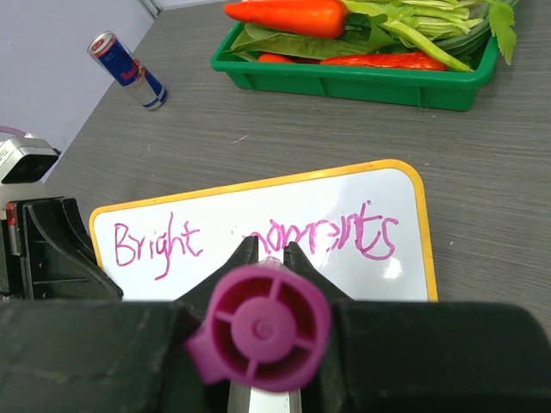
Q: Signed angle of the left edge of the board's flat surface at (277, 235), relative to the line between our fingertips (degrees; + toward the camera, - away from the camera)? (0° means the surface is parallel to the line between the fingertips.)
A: -23
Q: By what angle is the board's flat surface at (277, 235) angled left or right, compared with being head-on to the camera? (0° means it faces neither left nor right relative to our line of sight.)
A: Left by 23 degrees.
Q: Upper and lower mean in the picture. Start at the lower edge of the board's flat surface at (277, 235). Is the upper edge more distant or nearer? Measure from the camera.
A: Nearer.
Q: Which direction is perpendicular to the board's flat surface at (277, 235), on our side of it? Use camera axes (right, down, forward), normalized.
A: [-0.39, 0.12, -0.91]
